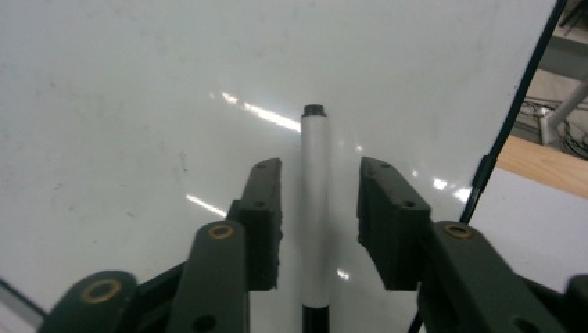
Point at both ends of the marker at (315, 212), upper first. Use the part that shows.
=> (314, 104) and (316, 332)
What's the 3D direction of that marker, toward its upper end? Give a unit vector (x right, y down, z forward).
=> [0.00, -1.00, 0.09]
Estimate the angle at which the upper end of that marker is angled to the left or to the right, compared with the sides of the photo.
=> 1 degree to the left
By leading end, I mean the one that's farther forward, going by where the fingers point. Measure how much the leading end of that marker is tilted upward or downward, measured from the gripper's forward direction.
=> 67 degrees upward
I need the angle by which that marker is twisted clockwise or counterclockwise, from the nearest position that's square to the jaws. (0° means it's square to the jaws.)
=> 1 degree counterclockwise
